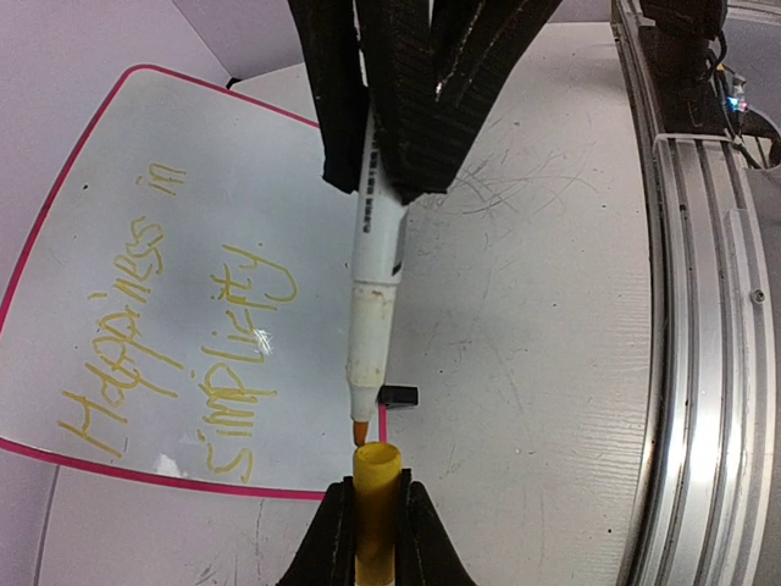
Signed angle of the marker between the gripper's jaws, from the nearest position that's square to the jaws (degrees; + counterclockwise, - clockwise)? -4
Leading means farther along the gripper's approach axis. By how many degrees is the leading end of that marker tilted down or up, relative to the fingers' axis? 74 deg up.
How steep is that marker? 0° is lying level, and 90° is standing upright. 34 deg.
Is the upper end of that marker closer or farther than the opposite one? Closer.
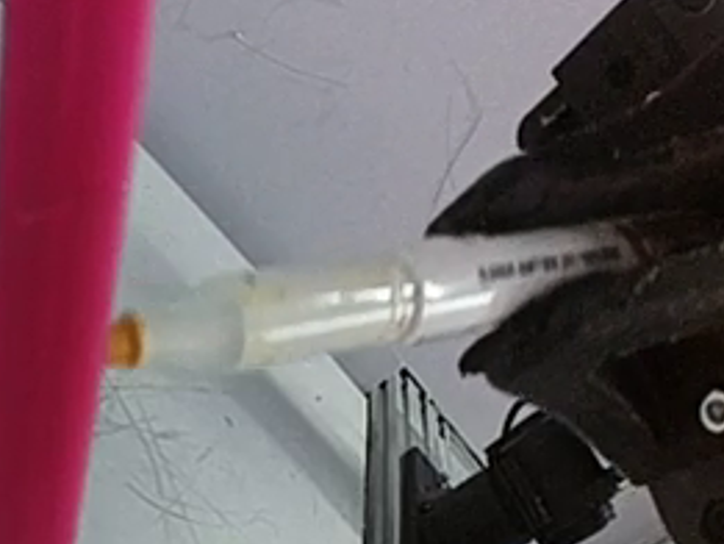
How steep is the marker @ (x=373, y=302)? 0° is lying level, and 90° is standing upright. 30 deg.
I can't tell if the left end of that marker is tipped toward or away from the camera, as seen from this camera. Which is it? Toward the camera.
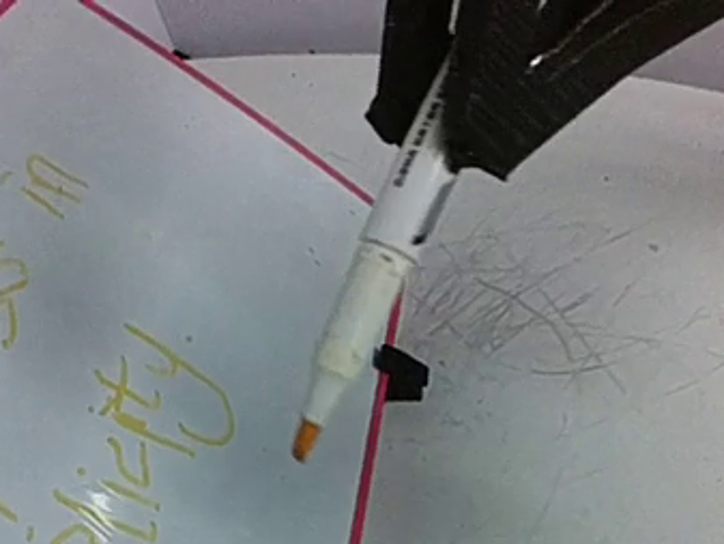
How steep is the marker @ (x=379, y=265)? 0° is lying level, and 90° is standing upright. 34 deg.
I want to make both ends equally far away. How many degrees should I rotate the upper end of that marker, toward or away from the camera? Turn it 4 deg toward the camera.
